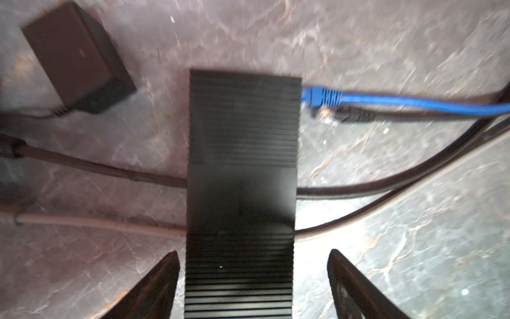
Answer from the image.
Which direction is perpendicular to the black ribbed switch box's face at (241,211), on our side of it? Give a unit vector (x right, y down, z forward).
[0.08, 0.00, -1.00]
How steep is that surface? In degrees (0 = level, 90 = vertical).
1 degree.
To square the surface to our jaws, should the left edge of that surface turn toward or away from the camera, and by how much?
Turn it 3 degrees away from the camera.
